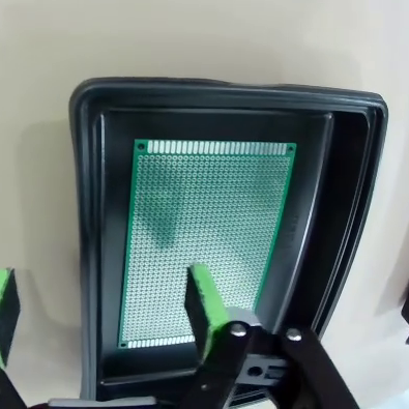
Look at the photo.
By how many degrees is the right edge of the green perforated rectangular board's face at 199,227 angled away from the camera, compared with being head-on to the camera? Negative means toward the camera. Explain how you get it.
Normal (right, down, forward): (0.34, 0.43, -0.83)
Result: 22
